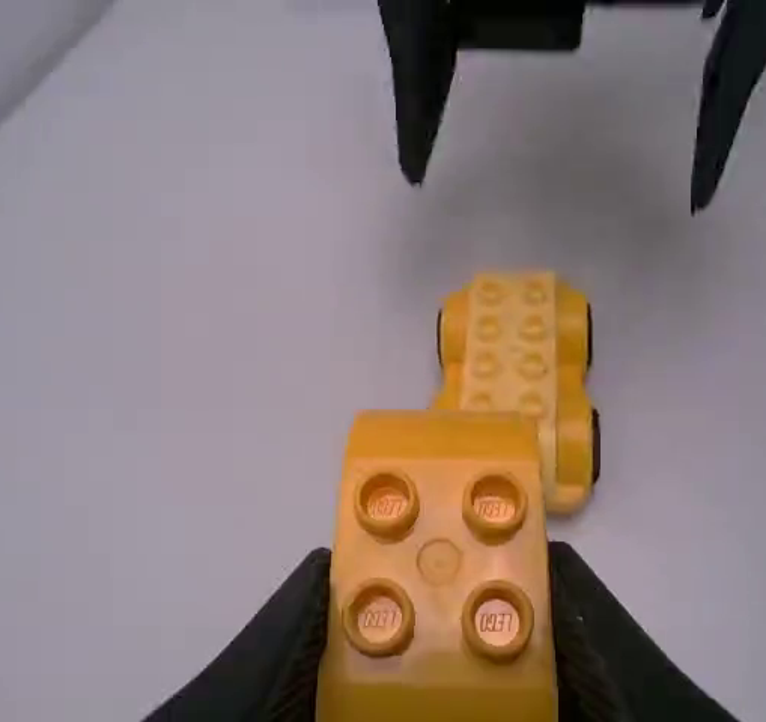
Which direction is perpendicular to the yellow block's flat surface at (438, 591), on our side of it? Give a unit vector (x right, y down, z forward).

(-0.14, -0.53, -0.84)

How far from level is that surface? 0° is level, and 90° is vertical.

5 deg

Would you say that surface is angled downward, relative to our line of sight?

no

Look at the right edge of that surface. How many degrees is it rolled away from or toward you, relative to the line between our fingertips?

3 deg toward

